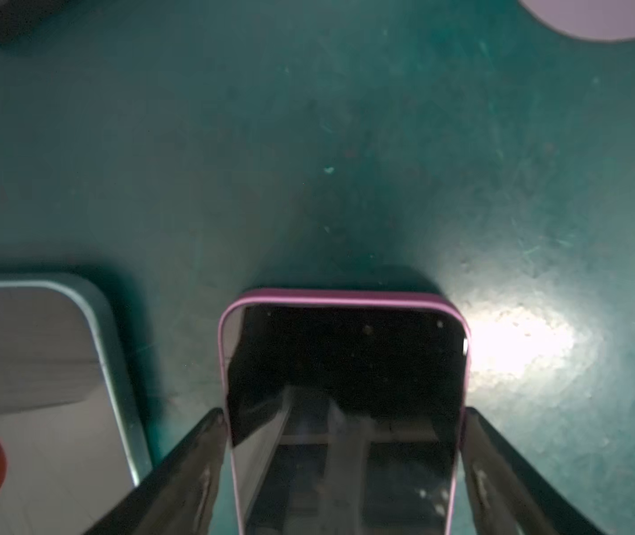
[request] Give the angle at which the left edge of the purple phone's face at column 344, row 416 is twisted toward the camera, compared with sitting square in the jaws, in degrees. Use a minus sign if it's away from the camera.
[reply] -3
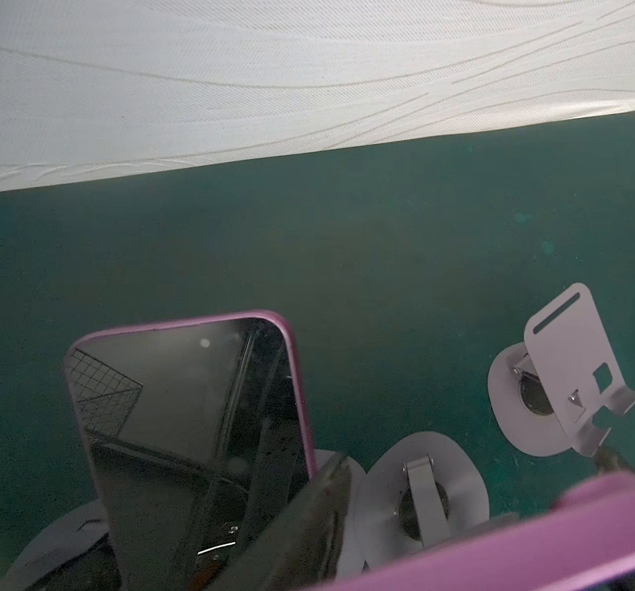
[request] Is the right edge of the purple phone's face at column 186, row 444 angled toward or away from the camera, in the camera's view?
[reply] toward the camera
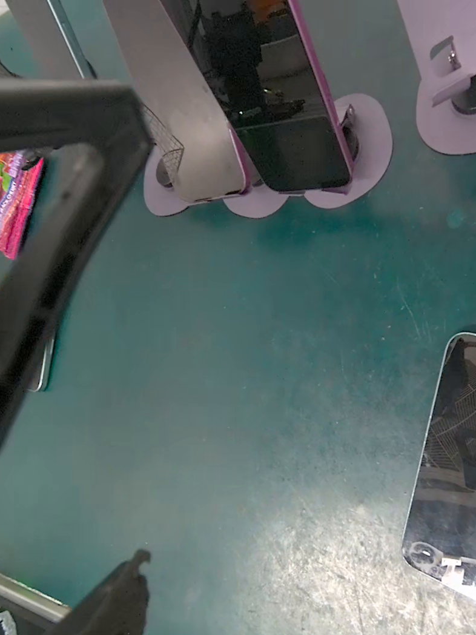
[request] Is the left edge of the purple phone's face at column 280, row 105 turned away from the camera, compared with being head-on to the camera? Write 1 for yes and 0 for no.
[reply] 1
